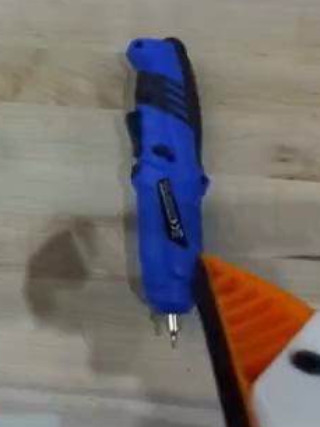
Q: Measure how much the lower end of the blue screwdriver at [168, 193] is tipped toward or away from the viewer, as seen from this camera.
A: 9 degrees toward
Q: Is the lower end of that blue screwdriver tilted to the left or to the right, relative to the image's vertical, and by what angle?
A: 1 degree right
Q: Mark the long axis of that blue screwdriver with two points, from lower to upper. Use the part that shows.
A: [171, 346] and [165, 36]
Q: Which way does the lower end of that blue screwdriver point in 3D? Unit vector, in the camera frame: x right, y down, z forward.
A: x=0.02, y=0.99, z=-0.10
